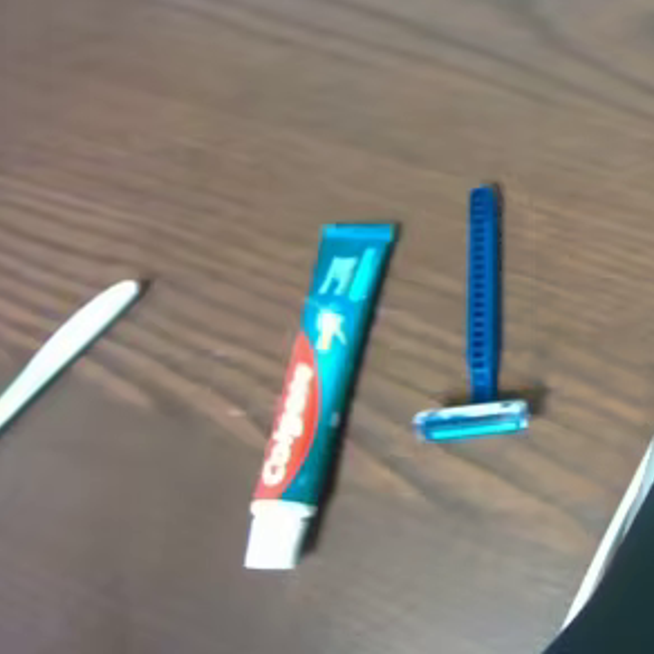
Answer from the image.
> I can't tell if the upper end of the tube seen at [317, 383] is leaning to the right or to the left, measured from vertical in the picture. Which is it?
Right
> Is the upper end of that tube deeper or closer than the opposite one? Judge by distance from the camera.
Deeper
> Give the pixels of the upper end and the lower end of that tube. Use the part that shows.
[363, 217] and [267, 568]
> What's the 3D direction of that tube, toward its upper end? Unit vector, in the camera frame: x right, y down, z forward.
x=0.21, y=-0.93, z=0.30
